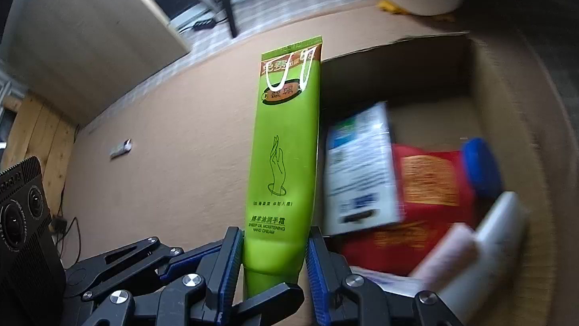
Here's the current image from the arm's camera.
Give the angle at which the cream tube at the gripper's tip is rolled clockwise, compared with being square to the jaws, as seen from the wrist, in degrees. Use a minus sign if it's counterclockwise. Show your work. Ends: upper column 288, row 33; lower column 272, row 301
Axis, lower to upper (right, down, forward): (0.05, -0.96, 0.27)
Fingers: (-0.07, -0.23, 0.97)
Result: 4
